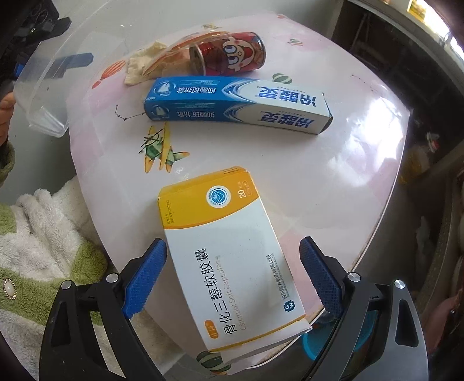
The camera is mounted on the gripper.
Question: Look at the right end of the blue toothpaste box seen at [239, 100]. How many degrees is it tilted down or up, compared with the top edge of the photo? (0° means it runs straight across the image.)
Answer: 6° down

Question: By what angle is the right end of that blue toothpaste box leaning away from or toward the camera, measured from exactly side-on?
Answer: 3° toward

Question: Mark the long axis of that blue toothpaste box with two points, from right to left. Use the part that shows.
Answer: [332, 118] and [144, 99]

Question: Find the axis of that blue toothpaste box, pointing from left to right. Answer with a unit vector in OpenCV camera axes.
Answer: (0.99, 0.12, -0.03)

